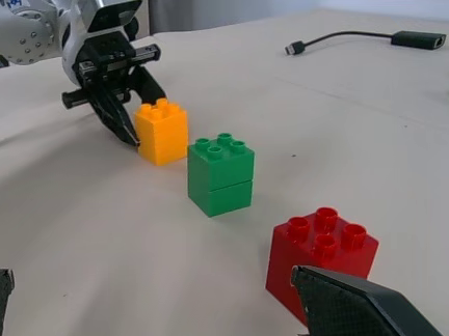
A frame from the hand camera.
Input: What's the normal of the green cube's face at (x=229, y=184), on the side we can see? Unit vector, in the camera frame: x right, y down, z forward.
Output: x=0.48, y=0.37, z=-0.79
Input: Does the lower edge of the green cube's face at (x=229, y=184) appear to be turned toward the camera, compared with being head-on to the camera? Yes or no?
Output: no
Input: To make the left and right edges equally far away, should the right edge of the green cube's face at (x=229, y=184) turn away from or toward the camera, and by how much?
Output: turn it toward the camera by 32 deg
